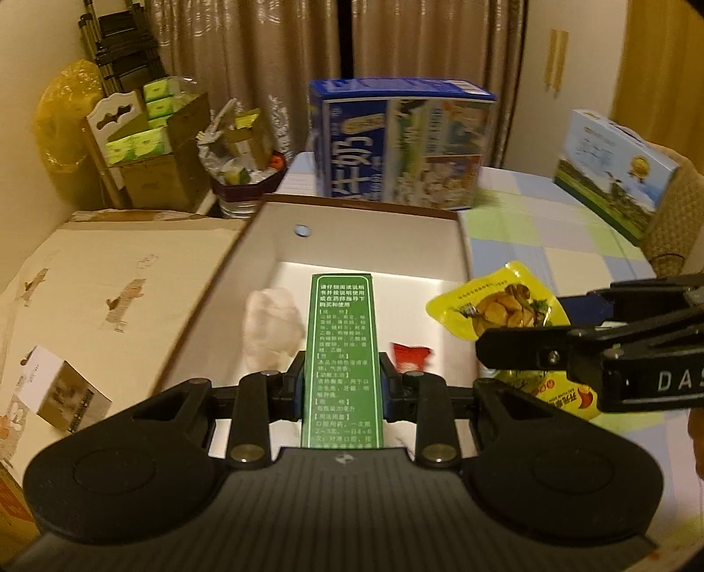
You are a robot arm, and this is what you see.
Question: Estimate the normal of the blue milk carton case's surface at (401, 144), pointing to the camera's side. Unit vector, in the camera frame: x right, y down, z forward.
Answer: (0.26, 0.73, -0.64)

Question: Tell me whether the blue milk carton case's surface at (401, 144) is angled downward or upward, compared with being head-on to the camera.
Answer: Down

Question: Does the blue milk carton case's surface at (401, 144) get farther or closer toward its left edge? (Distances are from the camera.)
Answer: Closer

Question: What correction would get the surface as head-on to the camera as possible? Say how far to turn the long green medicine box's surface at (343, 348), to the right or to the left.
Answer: Turn it 1° right

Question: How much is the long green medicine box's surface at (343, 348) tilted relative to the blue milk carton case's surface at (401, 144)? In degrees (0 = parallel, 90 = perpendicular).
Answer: 90°

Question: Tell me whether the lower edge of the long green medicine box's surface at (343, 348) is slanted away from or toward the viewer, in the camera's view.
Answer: Toward

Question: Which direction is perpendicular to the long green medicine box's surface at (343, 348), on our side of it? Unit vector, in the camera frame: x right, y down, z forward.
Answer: (0.00, -0.66, -0.76)

